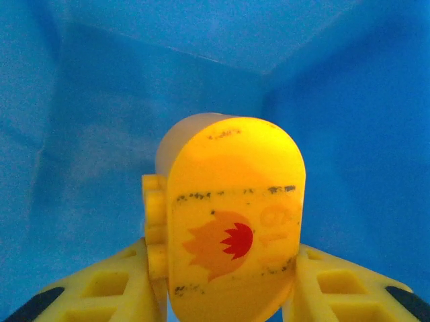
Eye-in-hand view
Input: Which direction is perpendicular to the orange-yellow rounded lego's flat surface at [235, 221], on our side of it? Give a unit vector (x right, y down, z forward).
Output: x=0.27, y=0.16, z=-0.95
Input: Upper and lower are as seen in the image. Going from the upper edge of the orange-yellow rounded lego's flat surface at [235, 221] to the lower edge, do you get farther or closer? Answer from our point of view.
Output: farther
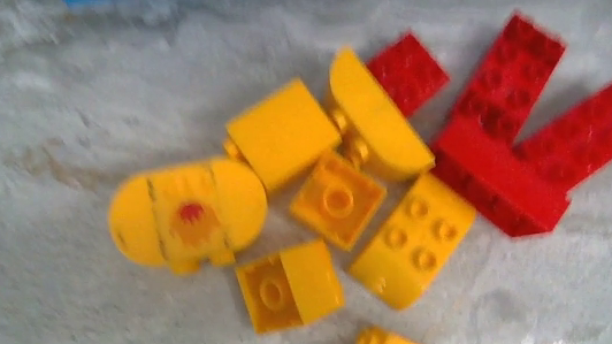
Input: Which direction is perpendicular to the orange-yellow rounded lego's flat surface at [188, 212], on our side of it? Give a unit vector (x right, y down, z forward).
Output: x=0.09, y=-0.21, z=-0.97
